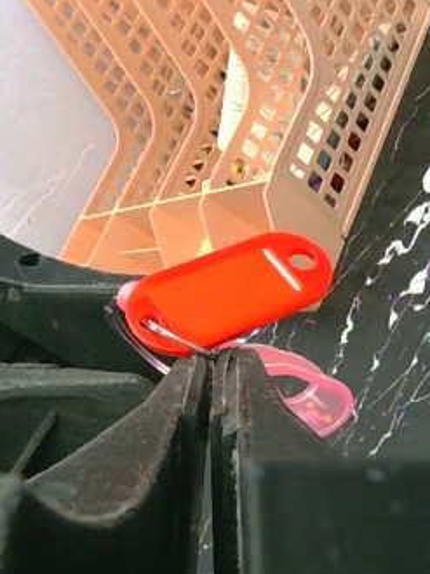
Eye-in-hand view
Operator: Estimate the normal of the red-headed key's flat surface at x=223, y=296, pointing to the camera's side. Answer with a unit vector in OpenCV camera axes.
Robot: (-0.10, -0.36, -0.93)
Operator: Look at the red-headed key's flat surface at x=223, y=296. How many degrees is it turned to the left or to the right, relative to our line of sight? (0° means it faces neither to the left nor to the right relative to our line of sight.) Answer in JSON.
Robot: {"direction": "left", "degrees": 5}
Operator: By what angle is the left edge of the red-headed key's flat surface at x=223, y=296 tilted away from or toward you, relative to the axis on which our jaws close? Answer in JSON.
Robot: {"direction": "away", "degrees": 4}
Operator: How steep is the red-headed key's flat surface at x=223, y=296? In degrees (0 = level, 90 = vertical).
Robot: 45°
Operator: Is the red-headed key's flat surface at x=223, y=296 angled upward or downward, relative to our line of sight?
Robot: Up
